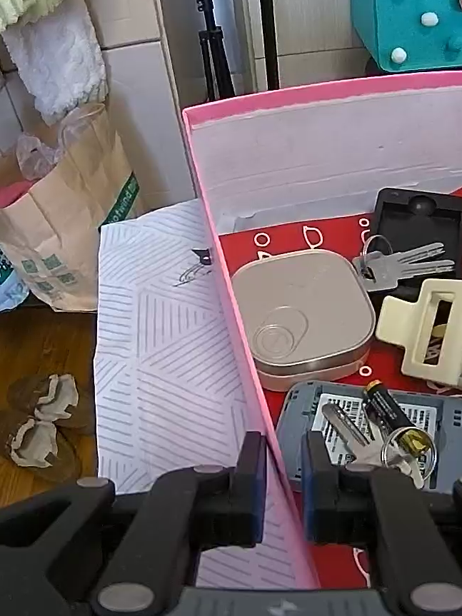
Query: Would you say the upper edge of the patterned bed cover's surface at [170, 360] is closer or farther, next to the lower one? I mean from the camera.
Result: Farther
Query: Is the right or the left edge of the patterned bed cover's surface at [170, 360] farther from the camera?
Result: Left
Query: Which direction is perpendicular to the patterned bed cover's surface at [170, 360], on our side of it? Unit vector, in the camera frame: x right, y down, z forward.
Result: [-0.18, -0.65, -0.74]
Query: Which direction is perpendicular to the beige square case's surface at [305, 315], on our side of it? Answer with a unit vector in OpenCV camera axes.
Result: [-0.13, -0.60, -0.79]
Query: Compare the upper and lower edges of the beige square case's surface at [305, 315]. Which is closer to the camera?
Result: Lower
